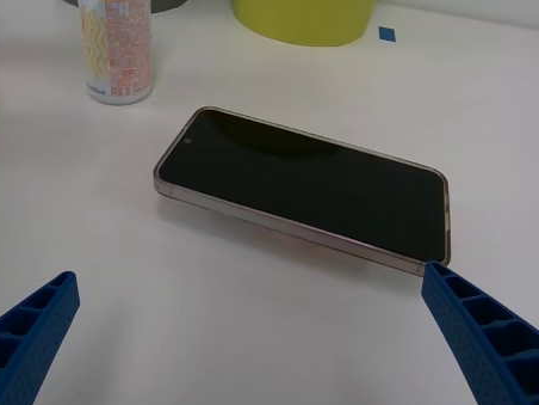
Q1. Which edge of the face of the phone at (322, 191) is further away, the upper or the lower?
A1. upper

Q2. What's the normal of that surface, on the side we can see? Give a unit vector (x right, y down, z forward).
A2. x=0.14, y=-0.69, z=-0.71

